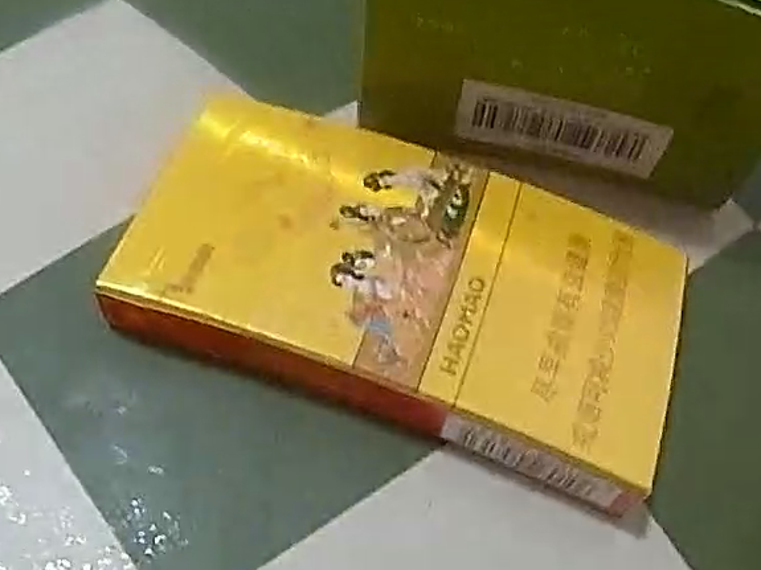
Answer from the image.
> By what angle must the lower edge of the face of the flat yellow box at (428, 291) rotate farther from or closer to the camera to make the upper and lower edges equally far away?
Turn it farther from the camera by 34°.
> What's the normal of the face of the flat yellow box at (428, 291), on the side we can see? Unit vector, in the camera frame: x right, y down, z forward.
x=0.11, y=-0.56, z=-0.82
